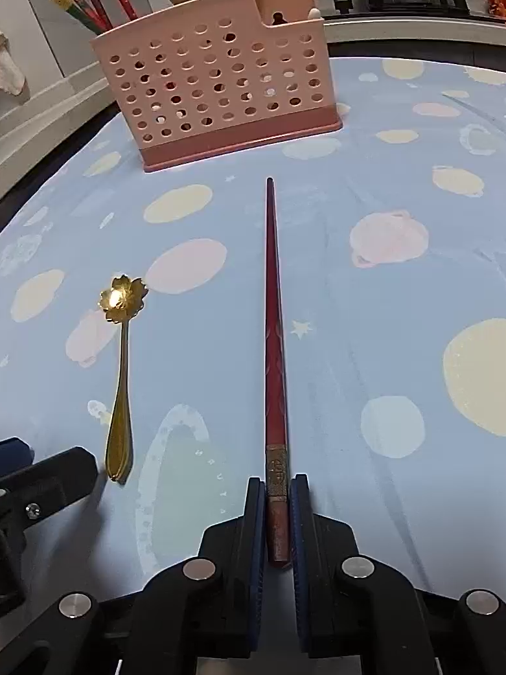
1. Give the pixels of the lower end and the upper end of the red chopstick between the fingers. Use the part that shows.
(280,567) and (270,177)
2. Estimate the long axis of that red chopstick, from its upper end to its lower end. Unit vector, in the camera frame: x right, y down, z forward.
x=-0.01, y=0.74, z=-0.67
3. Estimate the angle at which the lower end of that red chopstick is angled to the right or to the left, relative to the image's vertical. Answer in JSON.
{"direction": "right", "degrees": 2}
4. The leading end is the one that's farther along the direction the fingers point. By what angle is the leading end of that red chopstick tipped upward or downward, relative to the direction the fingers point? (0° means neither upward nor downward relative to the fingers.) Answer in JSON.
{"direction": "up", "degrees": 41}
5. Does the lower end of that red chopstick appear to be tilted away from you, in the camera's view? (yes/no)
No.
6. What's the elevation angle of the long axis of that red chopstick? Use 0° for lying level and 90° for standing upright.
1°.
